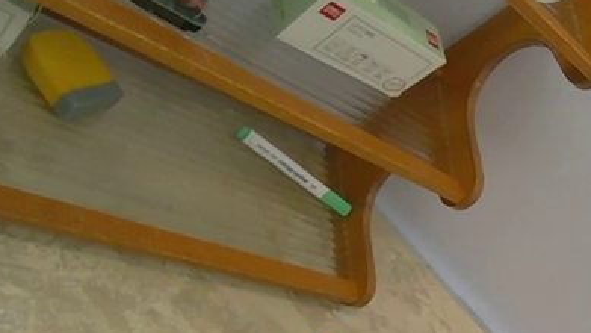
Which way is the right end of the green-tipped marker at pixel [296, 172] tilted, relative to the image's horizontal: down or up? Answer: down
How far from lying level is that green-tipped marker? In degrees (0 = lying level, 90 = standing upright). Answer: 1 degree
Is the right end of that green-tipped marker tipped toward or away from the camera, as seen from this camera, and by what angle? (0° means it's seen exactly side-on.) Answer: 21 degrees away from the camera
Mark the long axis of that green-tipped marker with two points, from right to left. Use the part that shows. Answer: [349, 212] and [240, 130]
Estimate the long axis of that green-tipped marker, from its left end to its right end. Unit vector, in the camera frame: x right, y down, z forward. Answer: [0.75, 0.56, 0.35]
